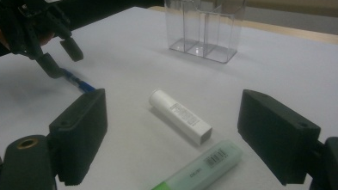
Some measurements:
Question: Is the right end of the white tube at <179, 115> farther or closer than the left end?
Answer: Closer

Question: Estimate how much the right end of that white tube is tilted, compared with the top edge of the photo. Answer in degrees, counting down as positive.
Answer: 38

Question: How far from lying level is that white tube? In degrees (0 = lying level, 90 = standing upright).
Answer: 2 degrees

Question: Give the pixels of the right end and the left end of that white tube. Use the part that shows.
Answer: <208, 138> and <152, 94>

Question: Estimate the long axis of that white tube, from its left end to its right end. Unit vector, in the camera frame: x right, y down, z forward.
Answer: x=0.67, y=0.48, z=-0.56

